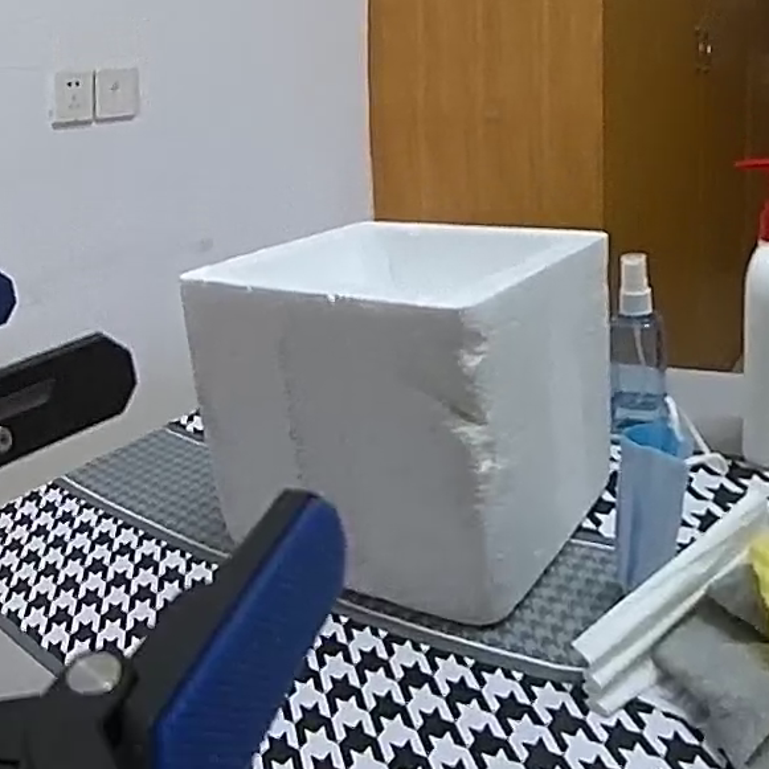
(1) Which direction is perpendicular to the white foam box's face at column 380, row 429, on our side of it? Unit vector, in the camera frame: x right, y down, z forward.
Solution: x=-0.54, y=0.34, z=-0.77
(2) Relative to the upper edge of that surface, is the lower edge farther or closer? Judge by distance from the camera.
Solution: farther
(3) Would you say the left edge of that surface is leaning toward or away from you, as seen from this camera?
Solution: away
